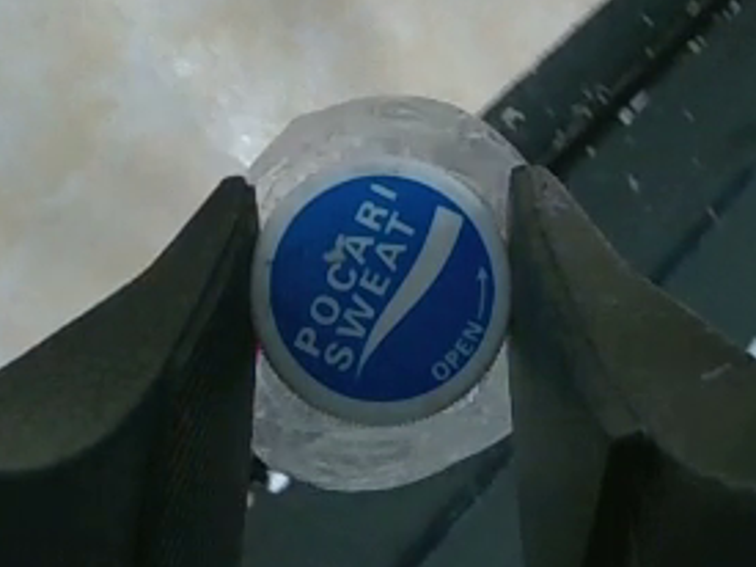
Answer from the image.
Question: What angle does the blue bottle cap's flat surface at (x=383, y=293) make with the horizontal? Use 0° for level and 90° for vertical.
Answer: 32 deg

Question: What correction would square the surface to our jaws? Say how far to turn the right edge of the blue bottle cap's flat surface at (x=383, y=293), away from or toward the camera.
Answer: turn it 1 deg toward the camera

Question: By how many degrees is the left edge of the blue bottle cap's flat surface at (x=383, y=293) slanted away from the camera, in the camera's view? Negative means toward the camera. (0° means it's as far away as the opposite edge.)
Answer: -1

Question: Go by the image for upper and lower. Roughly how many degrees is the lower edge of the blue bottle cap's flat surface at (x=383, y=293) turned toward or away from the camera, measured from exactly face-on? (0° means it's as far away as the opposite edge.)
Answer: 2 deg away

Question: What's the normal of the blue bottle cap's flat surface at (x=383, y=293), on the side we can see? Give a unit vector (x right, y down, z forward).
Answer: [0.02, 0.03, -1.00]

